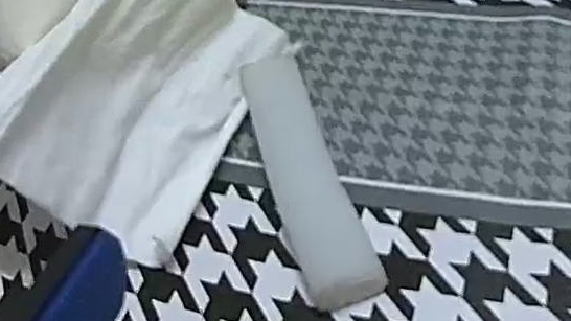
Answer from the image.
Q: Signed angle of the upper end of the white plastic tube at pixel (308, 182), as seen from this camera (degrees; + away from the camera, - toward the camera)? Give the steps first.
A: Ends: upper (266, 59); lower (353, 303)
Axis, lower to upper (right, down, forward): [-0.22, -0.68, 0.70]
Result: 44
